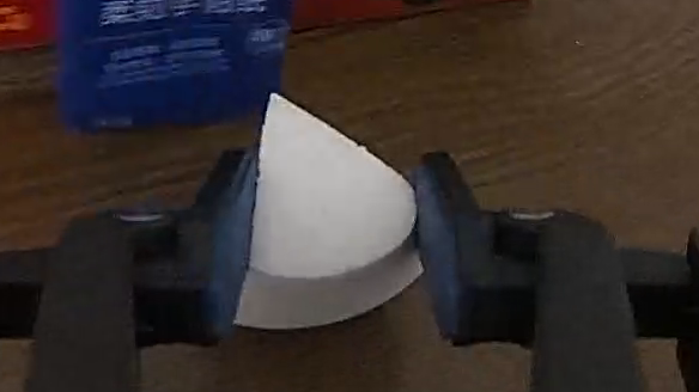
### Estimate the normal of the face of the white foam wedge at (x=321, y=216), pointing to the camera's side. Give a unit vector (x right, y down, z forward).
x=0.10, y=-0.34, z=-0.93

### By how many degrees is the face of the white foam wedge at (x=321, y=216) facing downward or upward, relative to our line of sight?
19 degrees up

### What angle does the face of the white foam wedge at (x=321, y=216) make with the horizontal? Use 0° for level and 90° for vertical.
20 degrees

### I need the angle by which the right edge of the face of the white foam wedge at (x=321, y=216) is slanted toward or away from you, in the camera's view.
5 degrees away

